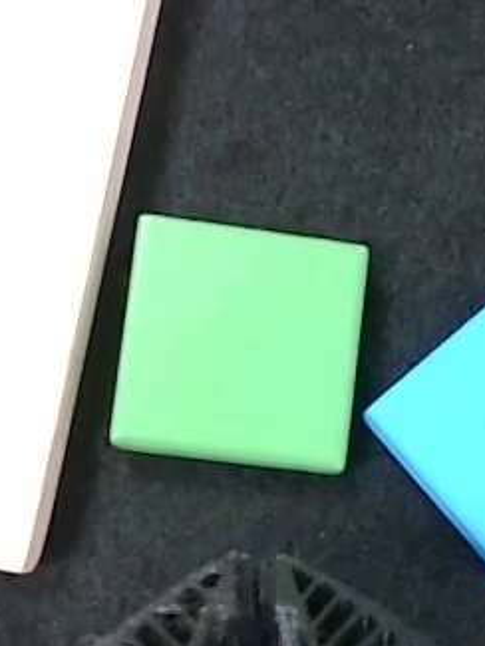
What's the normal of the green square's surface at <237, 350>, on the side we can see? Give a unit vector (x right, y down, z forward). [-0.03, -0.21, -0.98]
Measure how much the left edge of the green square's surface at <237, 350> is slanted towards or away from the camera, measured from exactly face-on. 2 degrees away
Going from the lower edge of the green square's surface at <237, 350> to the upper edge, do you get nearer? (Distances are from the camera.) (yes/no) No
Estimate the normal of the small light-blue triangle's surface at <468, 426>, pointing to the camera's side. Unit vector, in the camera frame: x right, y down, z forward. [-0.05, -0.21, -0.98]
